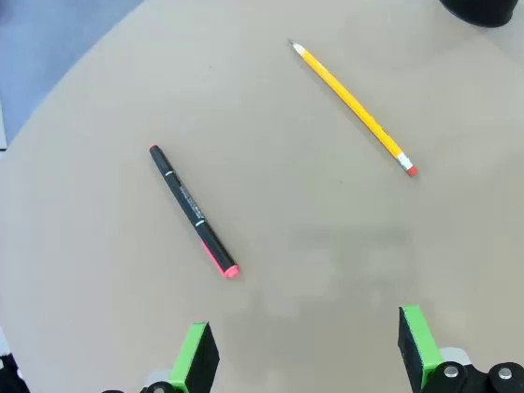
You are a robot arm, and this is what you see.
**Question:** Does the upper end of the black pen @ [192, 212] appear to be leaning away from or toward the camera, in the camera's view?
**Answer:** away from the camera

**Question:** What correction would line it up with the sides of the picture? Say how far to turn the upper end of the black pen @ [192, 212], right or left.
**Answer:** turn it right by 32°

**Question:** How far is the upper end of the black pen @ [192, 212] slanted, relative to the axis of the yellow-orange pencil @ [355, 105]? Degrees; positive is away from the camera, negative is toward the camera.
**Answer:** 0

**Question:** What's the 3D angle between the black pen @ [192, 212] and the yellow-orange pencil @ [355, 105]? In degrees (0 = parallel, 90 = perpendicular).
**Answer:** 1°

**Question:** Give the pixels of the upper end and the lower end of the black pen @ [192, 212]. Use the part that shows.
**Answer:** [153, 146] and [234, 277]

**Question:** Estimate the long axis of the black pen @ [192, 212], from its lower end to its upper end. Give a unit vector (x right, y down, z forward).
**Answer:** [-0.55, -0.77, 0.31]

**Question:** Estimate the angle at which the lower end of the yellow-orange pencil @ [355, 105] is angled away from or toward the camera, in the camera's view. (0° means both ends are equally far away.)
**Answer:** toward the camera by 22°

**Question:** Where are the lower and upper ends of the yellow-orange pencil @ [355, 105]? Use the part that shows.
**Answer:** [415, 174] and [290, 40]

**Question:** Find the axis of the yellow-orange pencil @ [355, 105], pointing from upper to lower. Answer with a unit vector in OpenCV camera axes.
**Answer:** [0.56, 0.77, -0.31]

